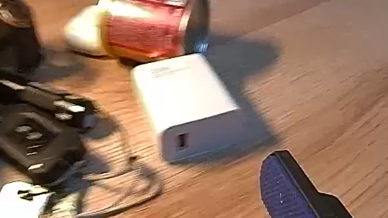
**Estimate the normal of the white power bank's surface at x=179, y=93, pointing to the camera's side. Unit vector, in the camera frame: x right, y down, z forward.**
(0.00, -0.73, -0.68)

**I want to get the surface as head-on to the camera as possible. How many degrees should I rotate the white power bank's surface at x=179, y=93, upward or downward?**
turn it down by 49°

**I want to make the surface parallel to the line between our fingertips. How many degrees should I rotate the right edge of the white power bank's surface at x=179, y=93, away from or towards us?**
turn it away from us by 6°

